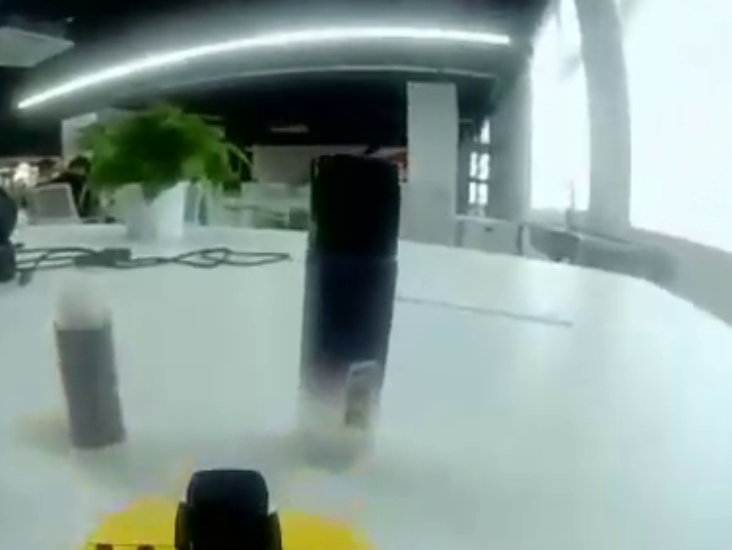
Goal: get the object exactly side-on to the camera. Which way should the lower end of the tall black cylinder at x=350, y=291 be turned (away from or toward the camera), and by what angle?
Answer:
turn it toward the camera by 14°
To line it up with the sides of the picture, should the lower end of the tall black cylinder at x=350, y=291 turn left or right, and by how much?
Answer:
turn it right by 4°
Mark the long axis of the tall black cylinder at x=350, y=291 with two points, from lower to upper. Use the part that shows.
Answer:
x=336, y=427 and x=357, y=154
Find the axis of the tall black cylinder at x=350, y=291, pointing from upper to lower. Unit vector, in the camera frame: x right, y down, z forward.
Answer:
(-0.08, 0.98, 0.18)
